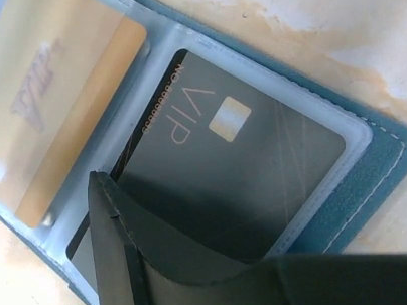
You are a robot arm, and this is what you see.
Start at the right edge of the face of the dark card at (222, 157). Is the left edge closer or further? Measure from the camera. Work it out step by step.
Normal (right, down, forward): x=-0.25, y=0.01, z=-0.97
Result: further
